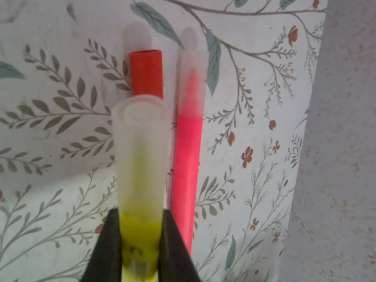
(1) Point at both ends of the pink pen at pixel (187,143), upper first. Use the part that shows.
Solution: (193,50) and (180,250)
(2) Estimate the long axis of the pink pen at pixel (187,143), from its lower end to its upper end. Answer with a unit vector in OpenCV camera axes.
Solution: [0.08, -0.95, -0.30]
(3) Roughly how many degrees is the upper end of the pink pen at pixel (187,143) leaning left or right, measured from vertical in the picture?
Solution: Right by 4 deg.
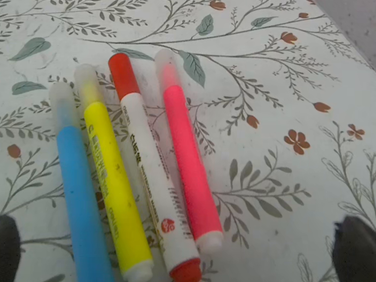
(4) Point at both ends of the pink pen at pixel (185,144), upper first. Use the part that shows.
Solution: (162,51) and (212,252)
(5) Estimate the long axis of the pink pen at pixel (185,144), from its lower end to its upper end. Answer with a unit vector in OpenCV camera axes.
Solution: [-0.23, -0.82, 0.53]
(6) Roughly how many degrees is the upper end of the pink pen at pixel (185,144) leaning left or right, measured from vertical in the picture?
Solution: Left by 14 deg.
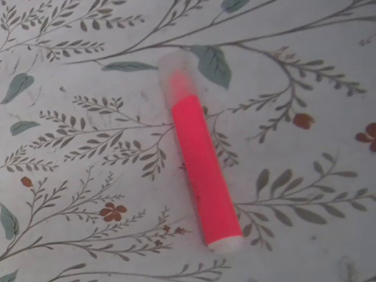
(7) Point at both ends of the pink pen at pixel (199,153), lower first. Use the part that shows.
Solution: (226,252) and (170,52)
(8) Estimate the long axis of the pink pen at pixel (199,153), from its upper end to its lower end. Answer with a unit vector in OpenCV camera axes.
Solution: [0.26, 0.81, -0.53]
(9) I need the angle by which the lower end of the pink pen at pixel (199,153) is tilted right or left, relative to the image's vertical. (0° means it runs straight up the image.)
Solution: Right by 16 deg.
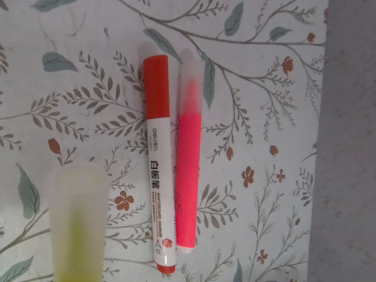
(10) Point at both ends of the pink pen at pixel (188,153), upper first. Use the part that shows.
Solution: (192,49) and (185,253)
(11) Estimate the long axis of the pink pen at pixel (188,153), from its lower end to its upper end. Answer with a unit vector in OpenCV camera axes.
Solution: [0.01, -1.00, 0.06]
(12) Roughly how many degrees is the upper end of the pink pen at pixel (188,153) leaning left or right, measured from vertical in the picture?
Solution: Right by 2 deg.
